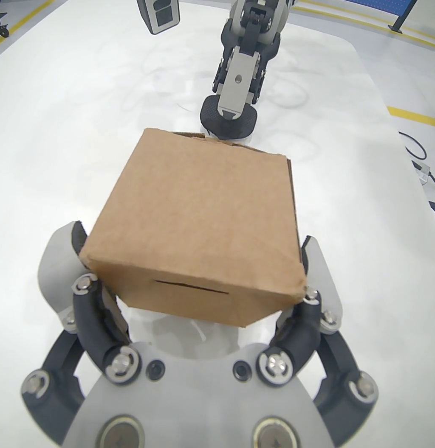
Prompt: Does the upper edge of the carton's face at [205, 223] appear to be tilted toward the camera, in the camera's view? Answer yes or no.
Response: No.

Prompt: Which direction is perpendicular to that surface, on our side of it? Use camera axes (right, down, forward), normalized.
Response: x=0.15, y=-0.51, z=-0.85

